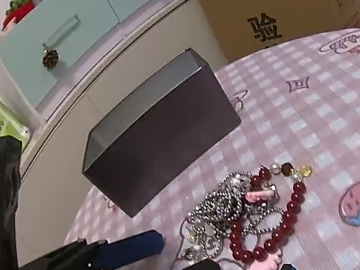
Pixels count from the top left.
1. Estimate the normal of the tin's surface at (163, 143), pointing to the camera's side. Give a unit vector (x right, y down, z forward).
(0.19, 0.38, -0.91)
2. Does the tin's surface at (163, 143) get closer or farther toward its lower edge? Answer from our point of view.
farther
